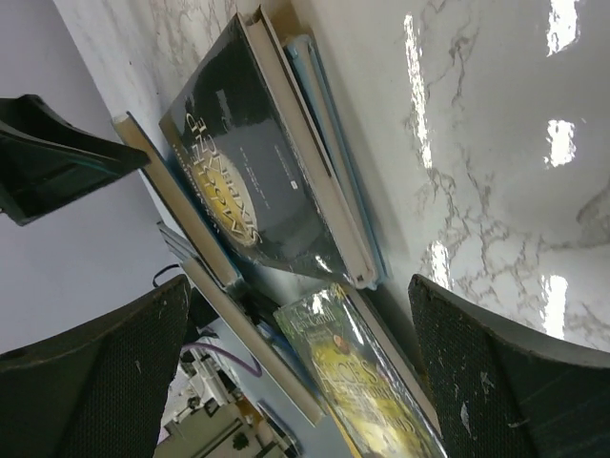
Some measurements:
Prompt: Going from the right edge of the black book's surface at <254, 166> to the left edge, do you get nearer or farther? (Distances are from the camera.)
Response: Farther.

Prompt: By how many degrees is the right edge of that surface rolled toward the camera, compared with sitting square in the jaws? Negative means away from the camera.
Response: 50

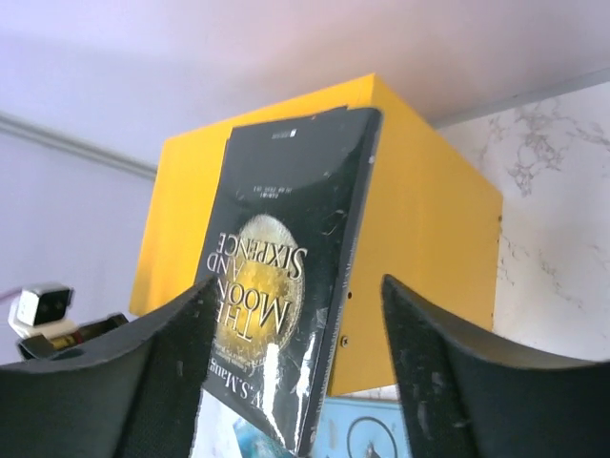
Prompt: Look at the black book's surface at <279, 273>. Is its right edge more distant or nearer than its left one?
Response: Nearer.

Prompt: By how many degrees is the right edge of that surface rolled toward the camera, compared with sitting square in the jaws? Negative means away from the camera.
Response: 42

